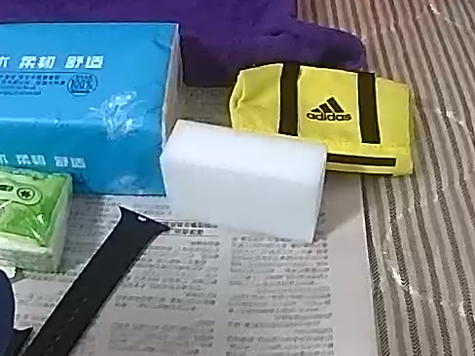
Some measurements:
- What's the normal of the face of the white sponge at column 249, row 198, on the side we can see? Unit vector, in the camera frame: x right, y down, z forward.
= x=-0.24, y=0.71, z=-0.66
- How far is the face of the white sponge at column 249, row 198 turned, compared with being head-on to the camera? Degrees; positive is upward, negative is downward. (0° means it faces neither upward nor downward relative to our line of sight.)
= -49
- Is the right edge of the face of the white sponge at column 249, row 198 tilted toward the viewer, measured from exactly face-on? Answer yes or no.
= Yes.
